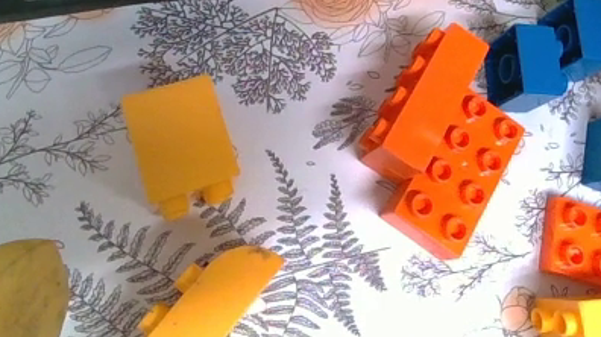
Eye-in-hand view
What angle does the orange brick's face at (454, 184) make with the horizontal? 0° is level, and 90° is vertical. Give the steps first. Normal (right, down, forward): [0.19, -0.15, -0.97]
Up: [0.18, -0.15, -0.97]
Result: 1°
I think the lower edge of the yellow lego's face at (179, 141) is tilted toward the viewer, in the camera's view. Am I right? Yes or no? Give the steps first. Normal (right, down, forward): [0.17, -0.16, -0.97]
Result: yes
